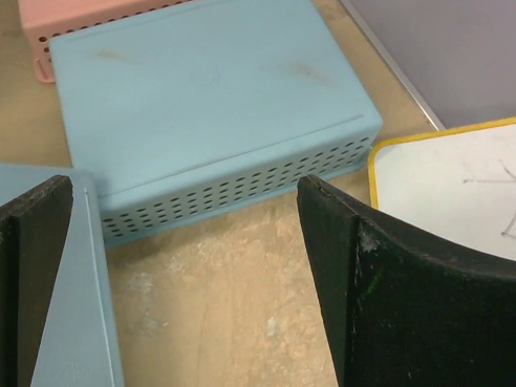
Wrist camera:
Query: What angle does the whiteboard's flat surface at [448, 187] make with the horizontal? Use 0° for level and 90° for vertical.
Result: 37 degrees.
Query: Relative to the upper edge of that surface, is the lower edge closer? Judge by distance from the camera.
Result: Yes.
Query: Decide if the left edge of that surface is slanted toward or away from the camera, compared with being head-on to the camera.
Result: Away.
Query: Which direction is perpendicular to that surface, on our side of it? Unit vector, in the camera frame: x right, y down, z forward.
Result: x=-0.49, y=-0.26, z=-0.83
